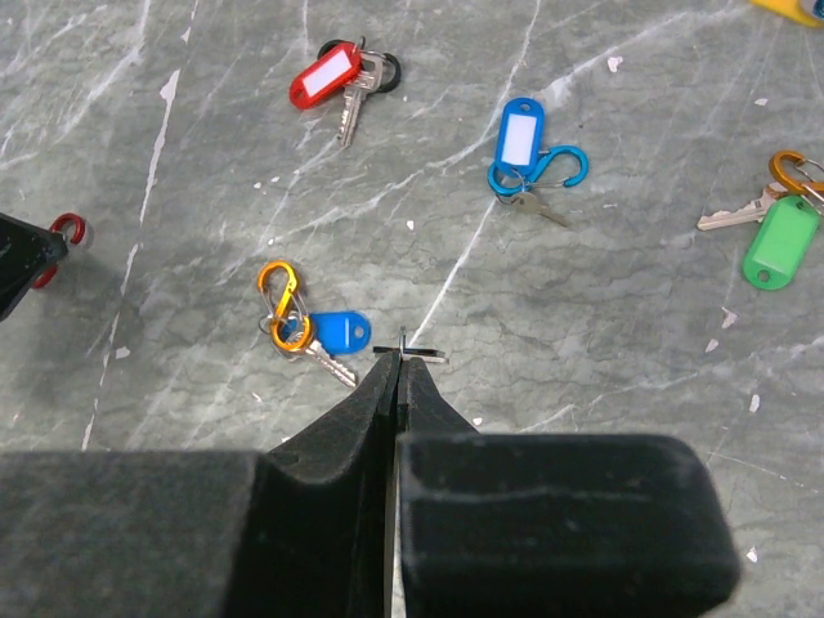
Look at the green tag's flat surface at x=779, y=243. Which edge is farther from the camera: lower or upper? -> the upper edge
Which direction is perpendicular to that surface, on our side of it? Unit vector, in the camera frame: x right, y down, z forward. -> [-0.22, -0.15, -0.97]
